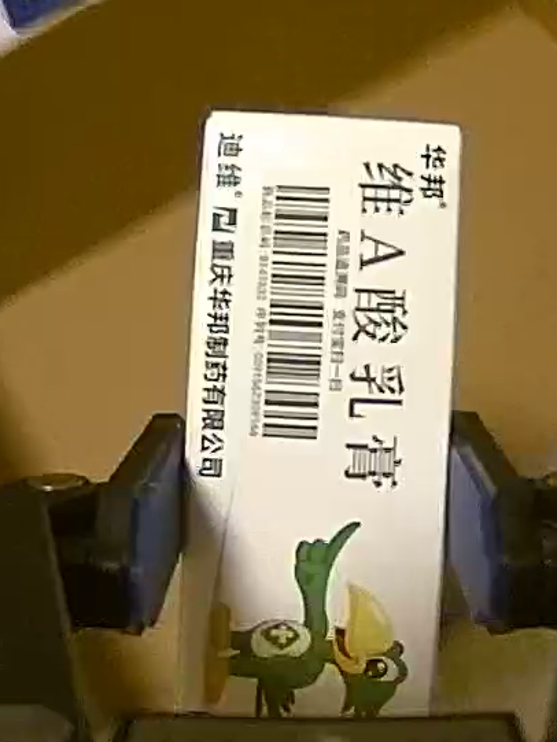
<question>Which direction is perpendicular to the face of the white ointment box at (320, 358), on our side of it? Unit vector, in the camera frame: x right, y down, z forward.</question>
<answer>[-0.08, -0.13, -0.99]</answer>
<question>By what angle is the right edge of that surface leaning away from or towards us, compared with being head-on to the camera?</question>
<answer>Towards by 2°</answer>
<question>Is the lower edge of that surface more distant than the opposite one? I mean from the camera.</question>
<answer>No</answer>
